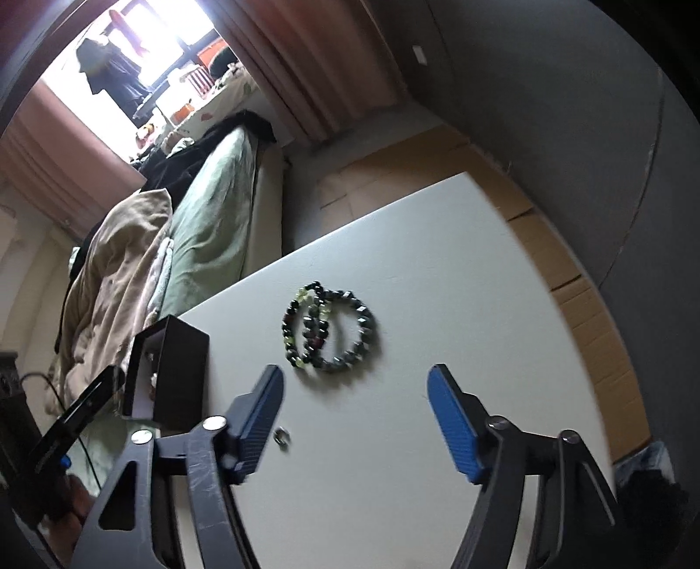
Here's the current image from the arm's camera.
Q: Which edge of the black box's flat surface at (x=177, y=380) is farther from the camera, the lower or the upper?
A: Upper
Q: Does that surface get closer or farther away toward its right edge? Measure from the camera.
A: Farther away
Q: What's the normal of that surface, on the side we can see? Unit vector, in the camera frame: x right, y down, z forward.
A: x=0.91, y=-0.32, z=-0.28
